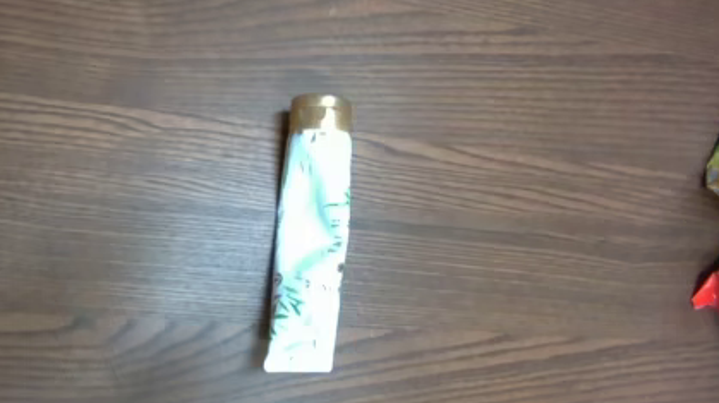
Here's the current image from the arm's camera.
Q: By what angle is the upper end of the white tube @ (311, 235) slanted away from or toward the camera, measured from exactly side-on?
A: Away by 5 degrees.
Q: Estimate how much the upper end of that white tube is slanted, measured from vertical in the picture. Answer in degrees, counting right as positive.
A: 4
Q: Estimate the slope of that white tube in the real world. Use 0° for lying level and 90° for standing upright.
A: 2 degrees.
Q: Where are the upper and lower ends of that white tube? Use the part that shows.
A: (322, 95) and (300, 374)
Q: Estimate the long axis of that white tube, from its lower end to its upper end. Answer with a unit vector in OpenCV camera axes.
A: (0.07, -0.99, 0.16)
